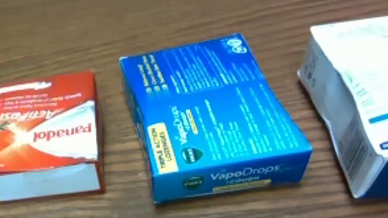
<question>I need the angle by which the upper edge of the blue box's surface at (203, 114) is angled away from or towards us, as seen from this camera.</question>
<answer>Away from us by 48°</answer>
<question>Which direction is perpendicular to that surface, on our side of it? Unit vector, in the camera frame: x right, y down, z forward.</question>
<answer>x=0.03, y=-0.75, z=-0.66</answer>
